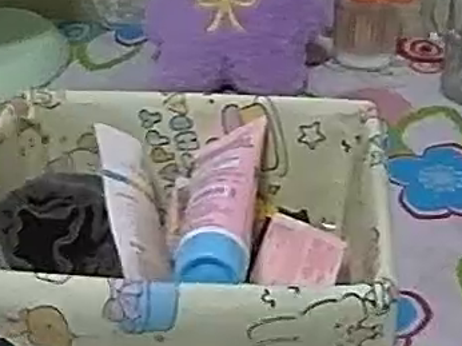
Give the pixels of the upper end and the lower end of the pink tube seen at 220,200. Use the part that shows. 239,112 and 201,288
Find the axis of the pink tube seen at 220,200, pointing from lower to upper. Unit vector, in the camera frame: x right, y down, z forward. x=0.09, y=-0.44, z=0.89
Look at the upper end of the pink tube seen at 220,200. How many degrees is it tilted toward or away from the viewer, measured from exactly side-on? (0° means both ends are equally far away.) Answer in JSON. {"direction": "away", "degrees": 62}
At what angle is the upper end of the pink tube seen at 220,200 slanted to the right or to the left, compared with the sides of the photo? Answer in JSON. {"direction": "right", "degrees": 12}
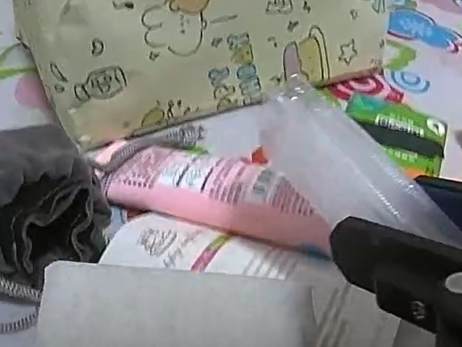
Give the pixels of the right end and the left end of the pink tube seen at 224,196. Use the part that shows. 334,230 and 112,165
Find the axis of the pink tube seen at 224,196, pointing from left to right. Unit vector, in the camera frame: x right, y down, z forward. x=0.88, y=0.24, z=-0.40
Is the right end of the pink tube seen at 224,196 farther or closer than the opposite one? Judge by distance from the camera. closer
